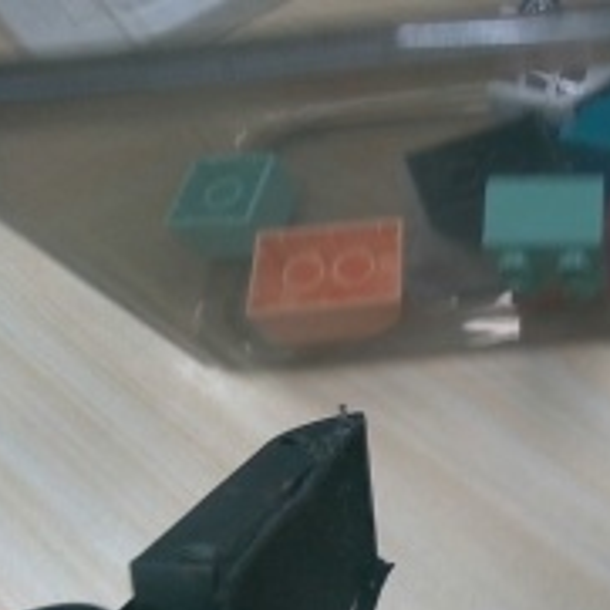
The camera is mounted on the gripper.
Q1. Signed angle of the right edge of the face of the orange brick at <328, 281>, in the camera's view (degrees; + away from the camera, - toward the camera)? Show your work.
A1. Normal (right, down, forward): x=-0.07, y=0.87, z=-0.49
Result: -7

